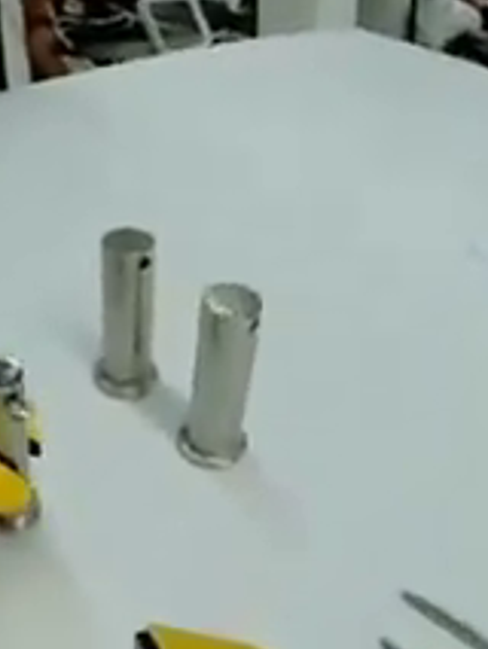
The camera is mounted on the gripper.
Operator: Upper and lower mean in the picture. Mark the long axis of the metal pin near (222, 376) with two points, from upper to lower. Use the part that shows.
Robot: (235, 284) and (206, 467)
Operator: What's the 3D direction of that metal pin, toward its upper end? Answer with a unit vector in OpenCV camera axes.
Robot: x=0.13, y=-0.81, z=-0.58
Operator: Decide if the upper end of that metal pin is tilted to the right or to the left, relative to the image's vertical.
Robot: right
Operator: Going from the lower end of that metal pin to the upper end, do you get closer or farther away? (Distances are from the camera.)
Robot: closer
